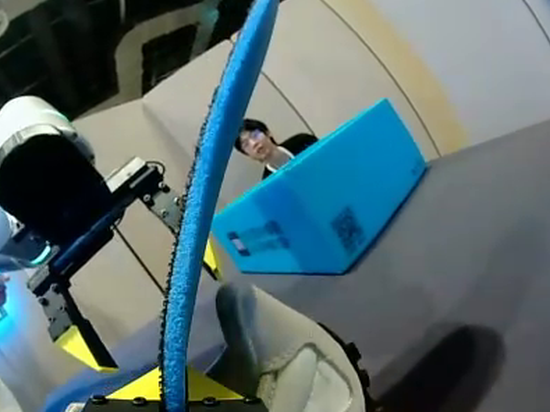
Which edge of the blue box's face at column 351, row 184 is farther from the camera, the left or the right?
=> the right edge
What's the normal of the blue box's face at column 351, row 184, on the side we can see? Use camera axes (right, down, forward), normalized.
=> (0.46, -0.21, -0.86)
